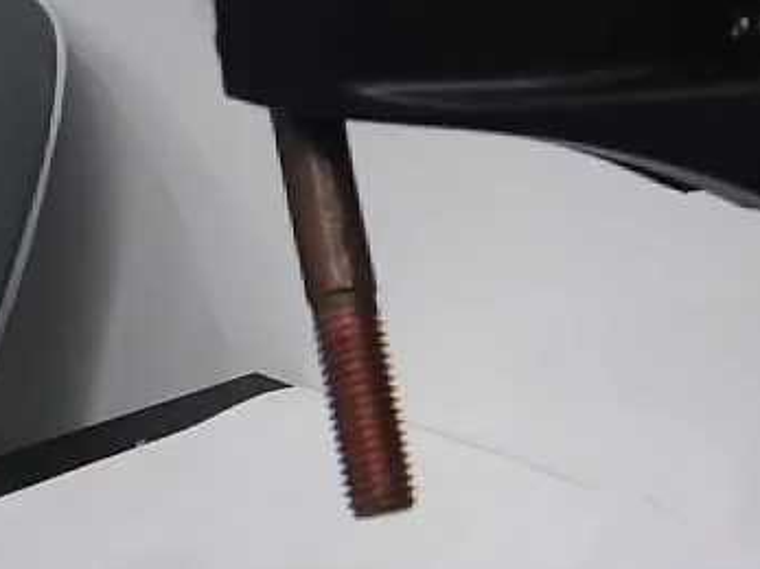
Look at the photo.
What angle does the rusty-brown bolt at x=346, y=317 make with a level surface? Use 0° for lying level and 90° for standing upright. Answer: 59 deg
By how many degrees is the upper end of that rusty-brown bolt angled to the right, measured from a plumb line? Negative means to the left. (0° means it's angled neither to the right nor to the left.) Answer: -17
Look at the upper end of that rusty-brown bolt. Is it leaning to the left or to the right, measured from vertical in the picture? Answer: Left
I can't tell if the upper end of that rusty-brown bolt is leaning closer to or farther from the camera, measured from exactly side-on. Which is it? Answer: Farther
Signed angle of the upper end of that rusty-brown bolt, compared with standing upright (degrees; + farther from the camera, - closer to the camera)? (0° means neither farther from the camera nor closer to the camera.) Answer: 27
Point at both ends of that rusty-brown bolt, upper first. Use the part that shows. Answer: x=305, y=107 and x=384, y=513
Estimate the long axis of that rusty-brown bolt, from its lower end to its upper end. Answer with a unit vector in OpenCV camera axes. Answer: (-0.19, -0.97, 0.18)
